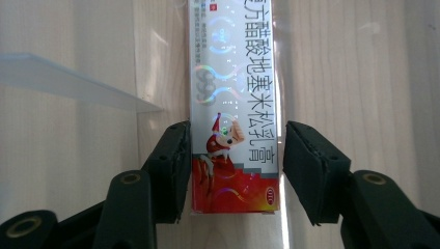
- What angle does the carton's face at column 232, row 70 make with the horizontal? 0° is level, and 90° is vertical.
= 9°
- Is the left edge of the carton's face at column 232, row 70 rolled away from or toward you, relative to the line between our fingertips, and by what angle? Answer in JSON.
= {"direction": "away", "degrees": 4}
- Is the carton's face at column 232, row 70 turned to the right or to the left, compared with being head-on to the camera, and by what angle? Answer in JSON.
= {"direction": "left", "degrees": 1}
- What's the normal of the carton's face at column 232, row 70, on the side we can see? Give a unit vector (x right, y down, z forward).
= (-0.07, 0.11, -0.99)
